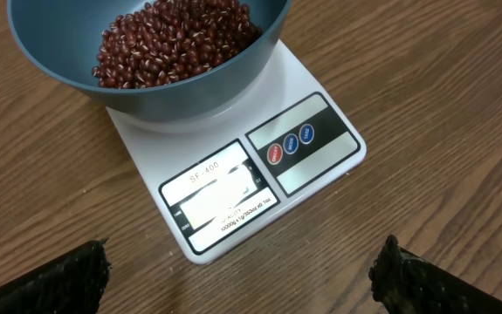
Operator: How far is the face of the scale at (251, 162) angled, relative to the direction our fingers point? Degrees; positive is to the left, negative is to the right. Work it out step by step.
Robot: Normal (right, down, forward): [0.01, -0.29, -0.96]
Fingers: [-0.01, -0.44, 0.90]
Result: 0
